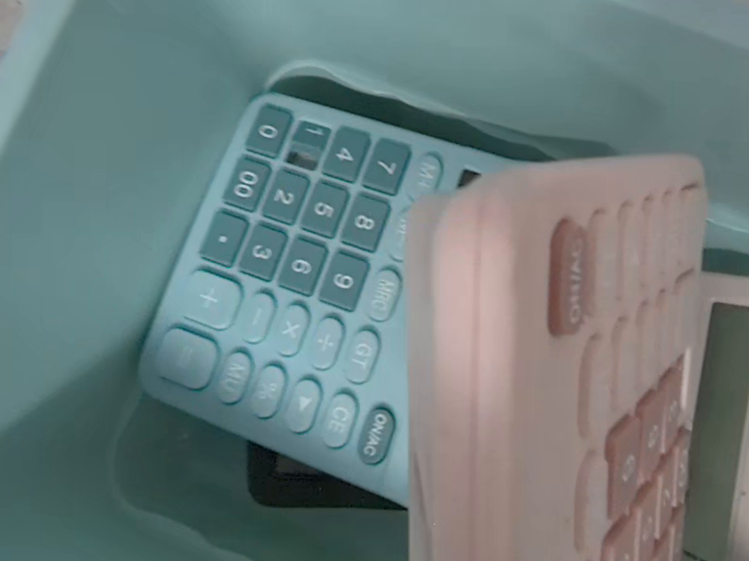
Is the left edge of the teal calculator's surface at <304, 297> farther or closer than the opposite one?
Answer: farther
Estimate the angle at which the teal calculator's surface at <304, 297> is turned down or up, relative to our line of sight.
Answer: up by 8°
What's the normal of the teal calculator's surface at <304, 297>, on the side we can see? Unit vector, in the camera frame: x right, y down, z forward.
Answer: [-0.18, -0.15, -0.97]
